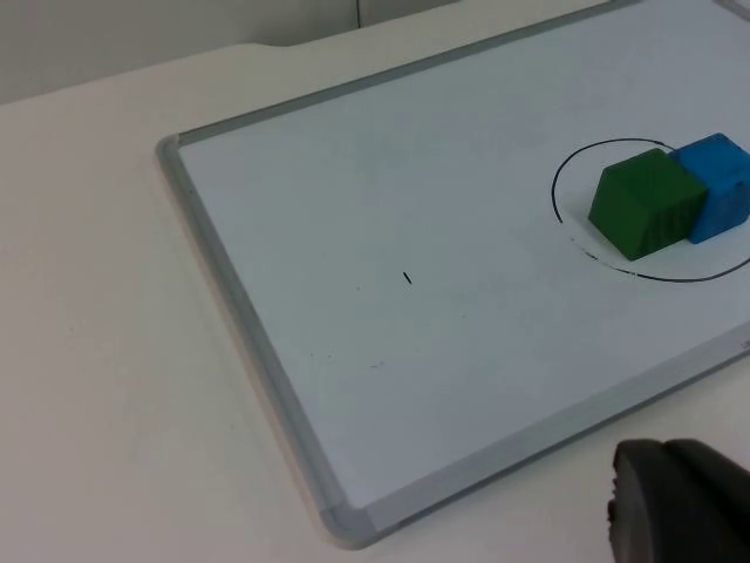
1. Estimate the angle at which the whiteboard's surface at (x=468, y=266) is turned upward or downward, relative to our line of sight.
43 degrees up
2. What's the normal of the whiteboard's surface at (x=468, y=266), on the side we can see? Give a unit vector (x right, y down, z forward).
[-0.04, -0.66, -0.75]
